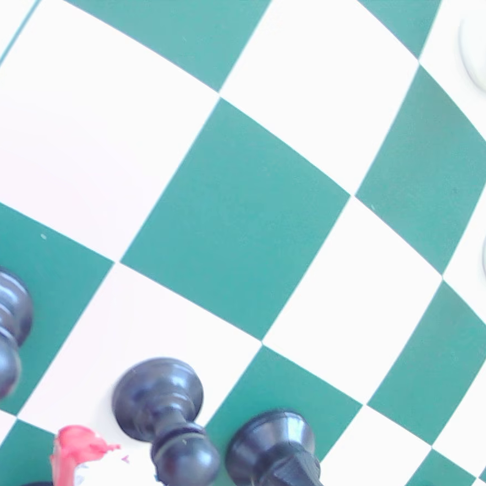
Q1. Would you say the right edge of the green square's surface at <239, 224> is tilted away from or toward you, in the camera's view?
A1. Away.

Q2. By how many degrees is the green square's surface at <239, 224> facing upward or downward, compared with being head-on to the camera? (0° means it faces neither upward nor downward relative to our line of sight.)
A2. 17 deg down.

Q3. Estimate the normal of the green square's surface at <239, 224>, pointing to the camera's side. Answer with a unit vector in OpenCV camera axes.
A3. (0.37, 0.29, -0.88)

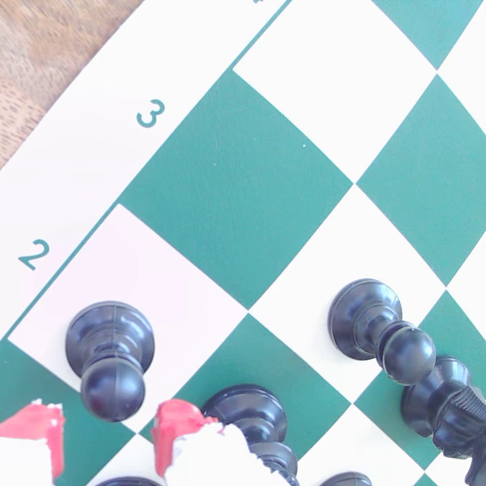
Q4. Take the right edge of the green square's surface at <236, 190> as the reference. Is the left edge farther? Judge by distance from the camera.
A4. No.

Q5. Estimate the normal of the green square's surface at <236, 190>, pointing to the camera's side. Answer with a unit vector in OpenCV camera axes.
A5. (0.23, 0.19, -0.95)

